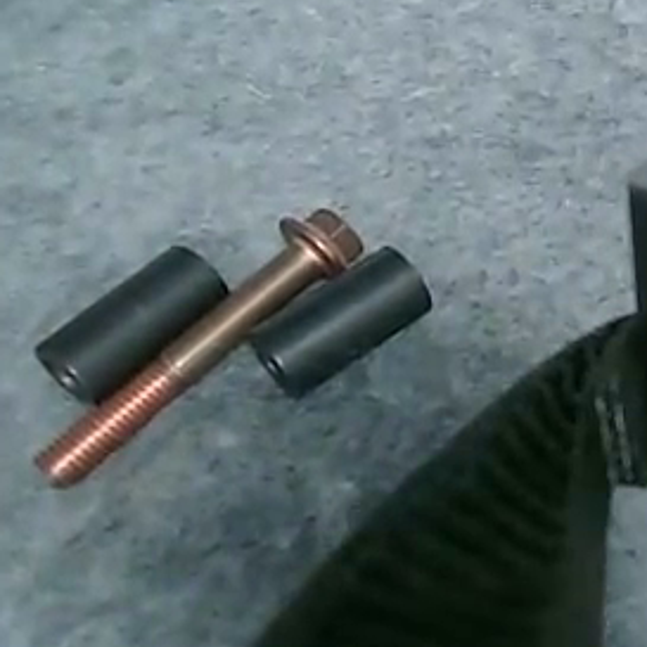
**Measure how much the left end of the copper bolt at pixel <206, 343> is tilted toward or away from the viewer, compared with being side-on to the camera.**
7° toward the viewer

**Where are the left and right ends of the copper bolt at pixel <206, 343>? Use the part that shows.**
<49, 481> and <346, 223>

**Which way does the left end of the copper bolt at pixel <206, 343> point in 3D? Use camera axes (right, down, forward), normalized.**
x=-0.70, y=0.69, z=-0.18

